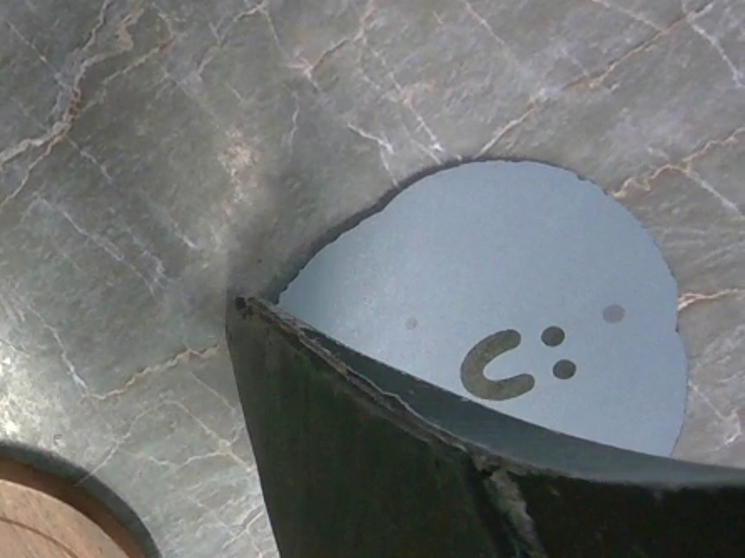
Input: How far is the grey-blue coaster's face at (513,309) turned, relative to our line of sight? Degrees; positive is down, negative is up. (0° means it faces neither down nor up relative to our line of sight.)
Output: 20
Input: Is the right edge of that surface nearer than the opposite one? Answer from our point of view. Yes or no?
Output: no
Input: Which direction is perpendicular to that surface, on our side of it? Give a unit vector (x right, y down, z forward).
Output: [0.27, 0.28, -0.92]
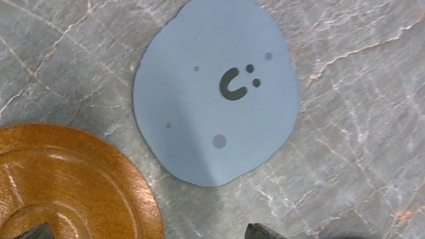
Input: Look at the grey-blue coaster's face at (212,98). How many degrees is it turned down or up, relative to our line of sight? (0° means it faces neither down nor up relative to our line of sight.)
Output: 7 degrees up
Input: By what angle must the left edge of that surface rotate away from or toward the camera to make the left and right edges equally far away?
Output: turn it 21 degrees away from the camera
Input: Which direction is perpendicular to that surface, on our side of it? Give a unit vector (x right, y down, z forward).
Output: [0.35, -0.06, -0.93]
